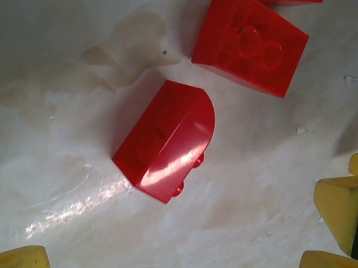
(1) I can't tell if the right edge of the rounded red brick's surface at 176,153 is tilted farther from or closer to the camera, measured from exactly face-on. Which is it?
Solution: Farther.
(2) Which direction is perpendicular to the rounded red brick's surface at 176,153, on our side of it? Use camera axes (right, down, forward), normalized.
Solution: x=0.46, y=0.26, z=-0.85
